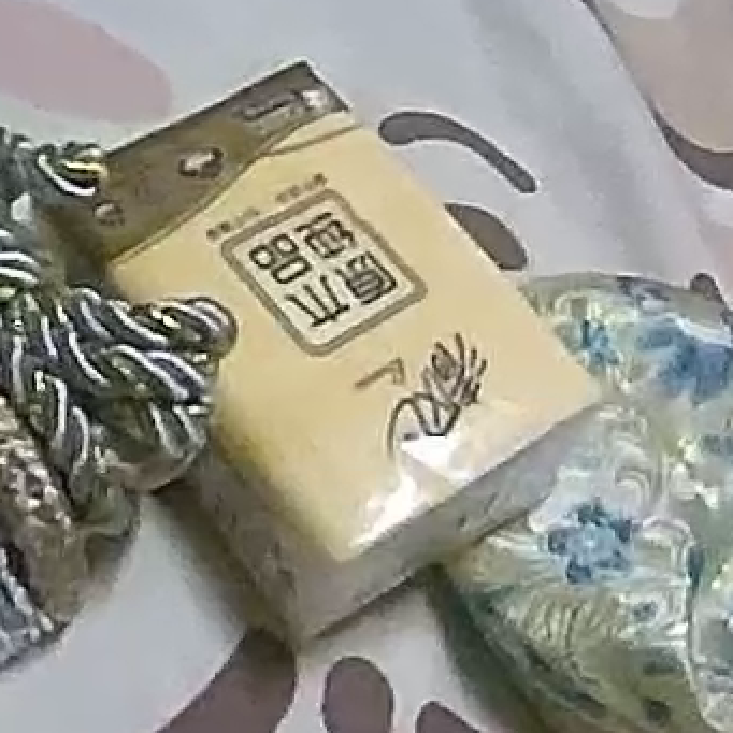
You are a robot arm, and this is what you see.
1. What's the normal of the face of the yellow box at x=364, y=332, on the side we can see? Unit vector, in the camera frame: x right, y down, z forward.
x=0.23, y=-0.56, z=-0.79
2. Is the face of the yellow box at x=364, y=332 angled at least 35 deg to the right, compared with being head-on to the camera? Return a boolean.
false
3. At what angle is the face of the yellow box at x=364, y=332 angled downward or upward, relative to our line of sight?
upward by 37 deg
